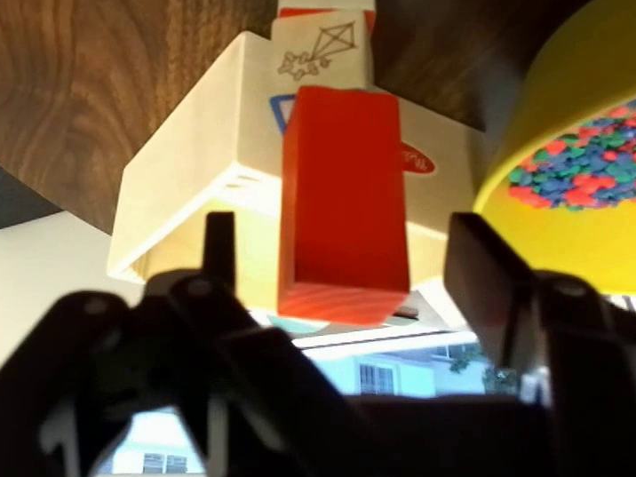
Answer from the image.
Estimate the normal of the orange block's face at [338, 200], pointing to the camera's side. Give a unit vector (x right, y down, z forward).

(0.18, -0.39, -0.90)

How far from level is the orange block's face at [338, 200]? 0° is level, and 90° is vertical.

89°

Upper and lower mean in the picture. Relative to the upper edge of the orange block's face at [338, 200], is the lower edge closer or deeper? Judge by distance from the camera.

closer

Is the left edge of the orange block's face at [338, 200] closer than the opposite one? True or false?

true

